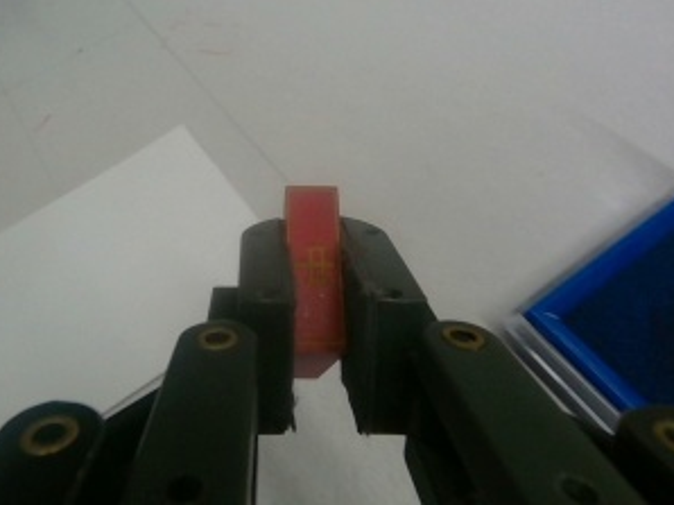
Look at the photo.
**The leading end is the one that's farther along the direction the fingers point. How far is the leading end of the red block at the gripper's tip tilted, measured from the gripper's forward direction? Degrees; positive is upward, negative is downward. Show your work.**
Ends: upper (313,185); lower (321,377)
Axis, lower to upper (right, down, forward): [-0.05, -0.92, 0.40]
Fingers: [-0.14, -0.35, 0.93]
Result: 46

